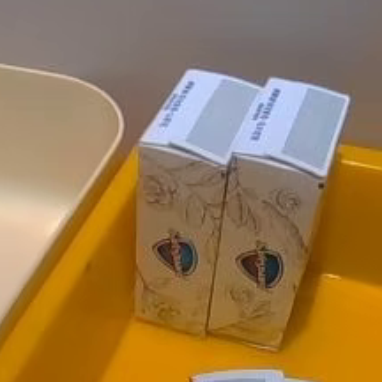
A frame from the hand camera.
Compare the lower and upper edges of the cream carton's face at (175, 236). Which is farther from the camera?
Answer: Lower.
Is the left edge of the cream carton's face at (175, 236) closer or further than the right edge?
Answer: Further.
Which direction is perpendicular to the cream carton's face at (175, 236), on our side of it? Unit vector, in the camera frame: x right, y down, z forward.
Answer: [-0.31, 0.55, -0.77]
